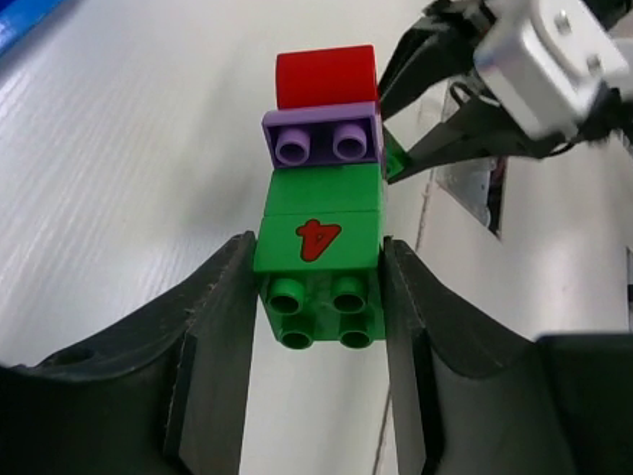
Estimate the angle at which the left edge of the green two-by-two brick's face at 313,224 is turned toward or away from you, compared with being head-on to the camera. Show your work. Normal (right, down, forward): [-0.13, -0.69, -0.71]
Result: Away by 11°
